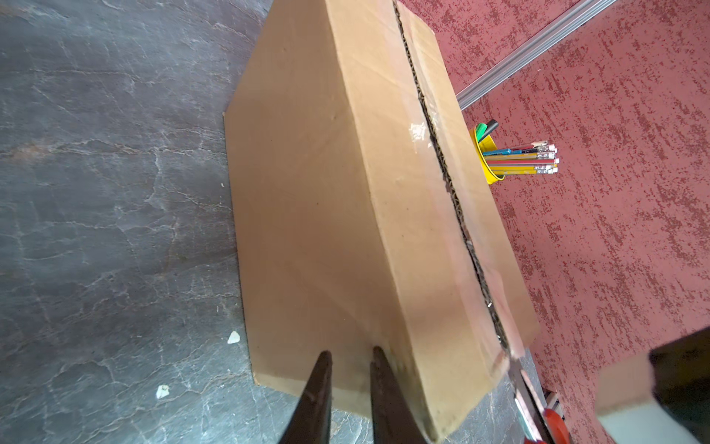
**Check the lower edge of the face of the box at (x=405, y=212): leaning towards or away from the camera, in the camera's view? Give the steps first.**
Normal (right, down, forward): x=0.61, y=-0.32, z=-0.72
Result: towards the camera

